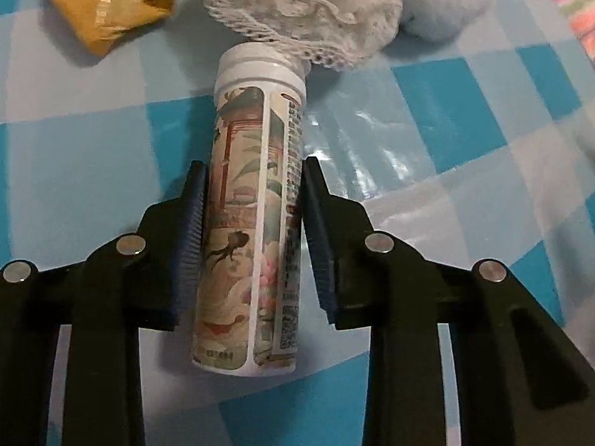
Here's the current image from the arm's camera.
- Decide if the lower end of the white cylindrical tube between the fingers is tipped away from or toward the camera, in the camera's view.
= toward
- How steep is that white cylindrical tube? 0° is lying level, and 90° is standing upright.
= 6°
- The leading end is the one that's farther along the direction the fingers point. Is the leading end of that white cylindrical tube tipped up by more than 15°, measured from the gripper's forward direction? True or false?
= true
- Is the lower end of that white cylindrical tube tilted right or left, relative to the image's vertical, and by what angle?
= left by 3°
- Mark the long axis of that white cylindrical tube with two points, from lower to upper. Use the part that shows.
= (244, 375) and (258, 42)
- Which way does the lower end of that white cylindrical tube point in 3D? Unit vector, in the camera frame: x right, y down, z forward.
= x=0.01, y=0.96, z=-0.27
